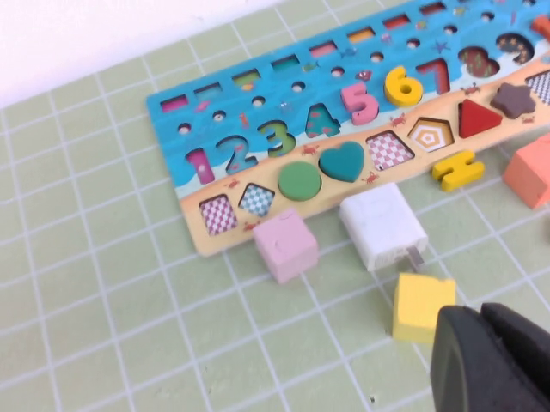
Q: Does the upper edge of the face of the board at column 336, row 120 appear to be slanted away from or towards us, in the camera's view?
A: away
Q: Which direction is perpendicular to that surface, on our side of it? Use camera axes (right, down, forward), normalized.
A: x=-0.12, y=-0.53, z=-0.84
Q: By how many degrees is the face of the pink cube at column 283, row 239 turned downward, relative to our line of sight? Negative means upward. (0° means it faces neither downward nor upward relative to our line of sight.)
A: -27
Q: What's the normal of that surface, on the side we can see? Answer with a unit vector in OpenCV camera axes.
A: x=-0.11, y=-0.51, z=-0.85
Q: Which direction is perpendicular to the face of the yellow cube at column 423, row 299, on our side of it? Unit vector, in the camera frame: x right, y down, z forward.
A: x=-0.10, y=-0.49, z=-0.86
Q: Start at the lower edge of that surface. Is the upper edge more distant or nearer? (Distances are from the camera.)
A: more distant
